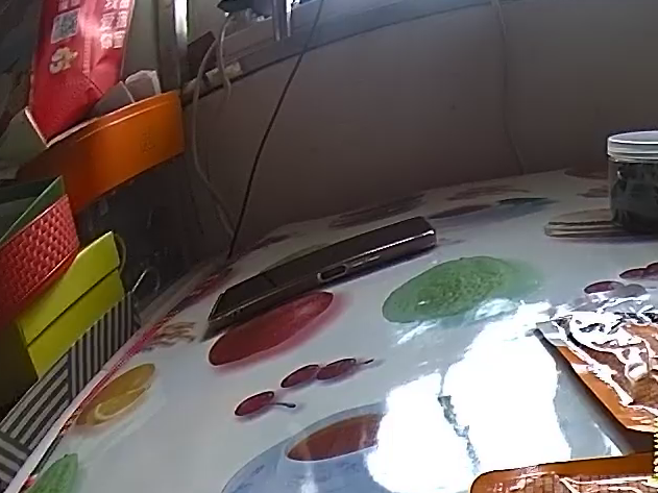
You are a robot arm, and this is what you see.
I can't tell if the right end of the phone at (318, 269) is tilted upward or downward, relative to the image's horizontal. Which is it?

up

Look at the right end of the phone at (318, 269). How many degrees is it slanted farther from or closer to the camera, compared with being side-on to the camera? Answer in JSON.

{"direction": "closer", "degrees": 4}

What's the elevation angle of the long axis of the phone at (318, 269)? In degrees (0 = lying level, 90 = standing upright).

0°

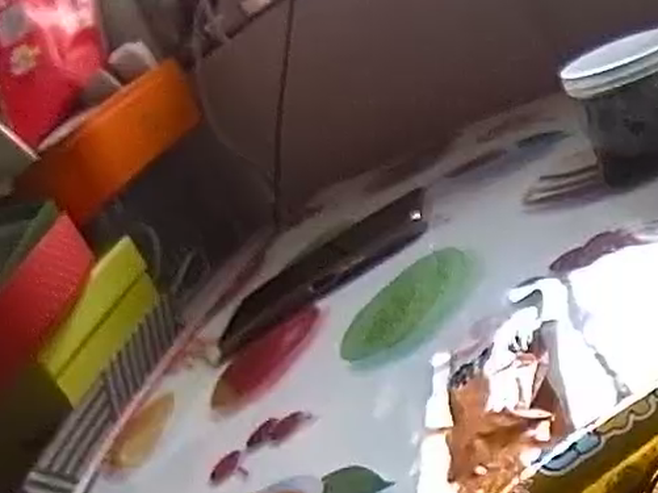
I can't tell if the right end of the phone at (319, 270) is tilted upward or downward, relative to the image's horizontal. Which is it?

up

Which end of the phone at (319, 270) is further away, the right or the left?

left

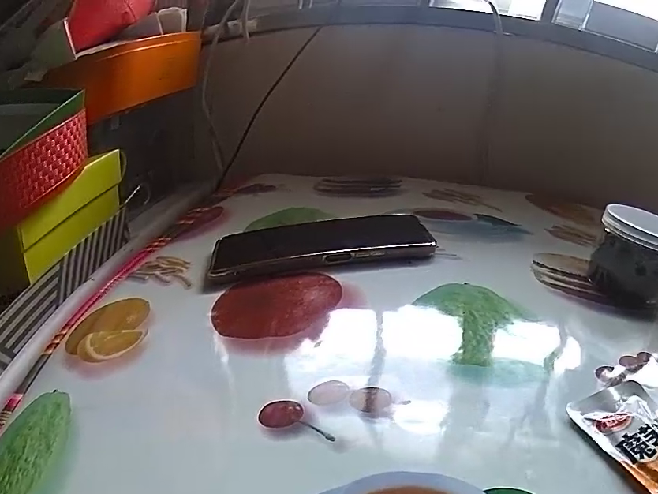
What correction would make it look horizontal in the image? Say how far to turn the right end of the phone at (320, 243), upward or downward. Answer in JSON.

{"turn": "down", "degrees": 8}

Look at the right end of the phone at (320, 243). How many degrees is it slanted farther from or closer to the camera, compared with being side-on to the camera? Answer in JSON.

{"direction": "farther", "degrees": 5}

